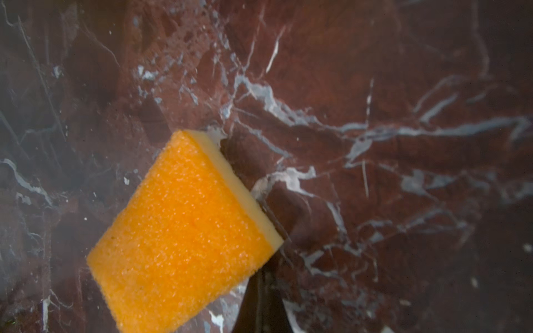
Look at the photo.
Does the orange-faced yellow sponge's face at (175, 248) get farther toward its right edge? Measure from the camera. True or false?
False
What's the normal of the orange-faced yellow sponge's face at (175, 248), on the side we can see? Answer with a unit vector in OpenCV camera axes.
(-0.35, 0.01, -0.94)
